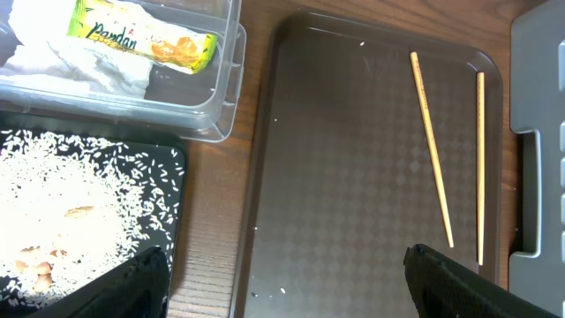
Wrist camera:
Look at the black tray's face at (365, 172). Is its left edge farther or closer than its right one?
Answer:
closer
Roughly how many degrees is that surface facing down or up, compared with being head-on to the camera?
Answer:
up by 5 degrees
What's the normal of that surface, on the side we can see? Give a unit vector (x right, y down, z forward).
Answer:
[0.15, -0.12, -0.98]
